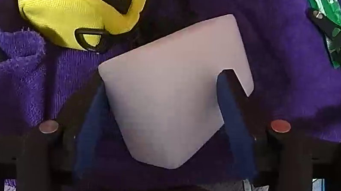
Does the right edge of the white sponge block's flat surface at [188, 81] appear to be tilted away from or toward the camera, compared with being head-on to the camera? away from the camera
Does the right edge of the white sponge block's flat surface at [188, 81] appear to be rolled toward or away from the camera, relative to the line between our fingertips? away from the camera
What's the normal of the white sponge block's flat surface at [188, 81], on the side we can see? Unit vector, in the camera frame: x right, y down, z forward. (0.56, 0.04, -0.83)
